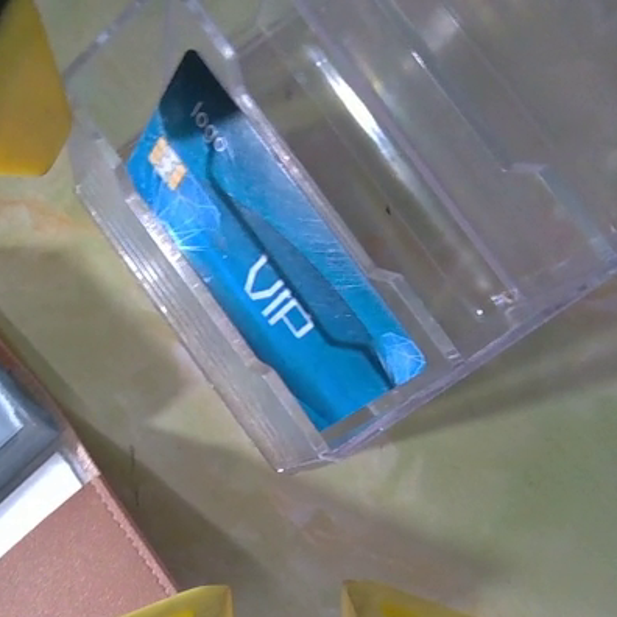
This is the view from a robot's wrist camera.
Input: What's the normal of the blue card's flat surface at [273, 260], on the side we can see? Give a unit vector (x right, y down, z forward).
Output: x=-0.48, y=0.29, z=-0.83
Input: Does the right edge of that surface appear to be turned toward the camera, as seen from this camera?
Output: Yes
